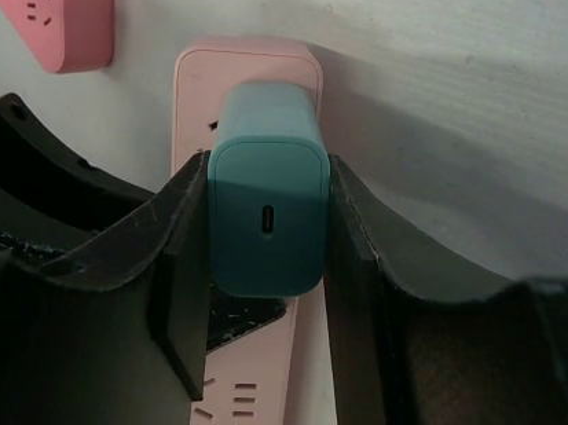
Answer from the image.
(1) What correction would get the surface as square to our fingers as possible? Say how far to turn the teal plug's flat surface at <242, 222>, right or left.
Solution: turn it right by 1 degree
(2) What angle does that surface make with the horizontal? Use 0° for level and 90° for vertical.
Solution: 45 degrees
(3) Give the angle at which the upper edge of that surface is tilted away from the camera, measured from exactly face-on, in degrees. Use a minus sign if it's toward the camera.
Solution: -26
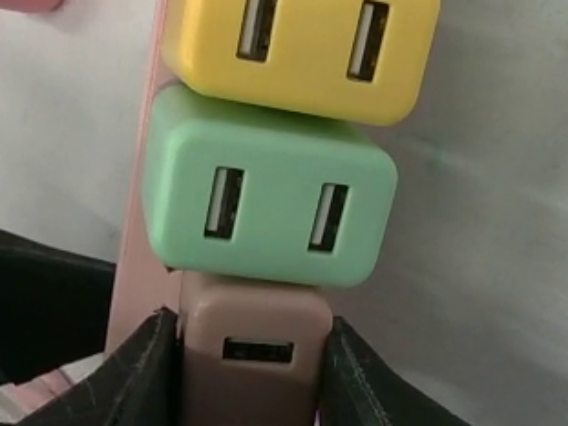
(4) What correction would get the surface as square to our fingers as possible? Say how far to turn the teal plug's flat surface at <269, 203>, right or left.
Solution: turn it left by 7 degrees
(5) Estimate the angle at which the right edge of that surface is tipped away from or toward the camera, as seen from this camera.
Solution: away from the camera by 7 degrees
